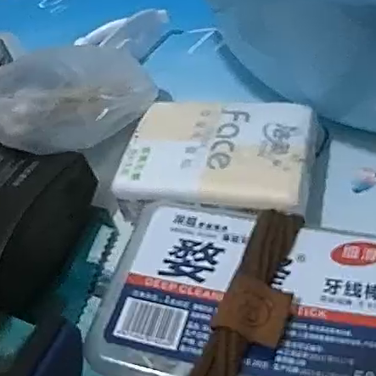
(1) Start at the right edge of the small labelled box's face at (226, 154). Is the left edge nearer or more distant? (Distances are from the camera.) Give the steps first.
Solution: Normal (right, down, forward): [-0.20, -0.65, -0.74]
Result: More distant.
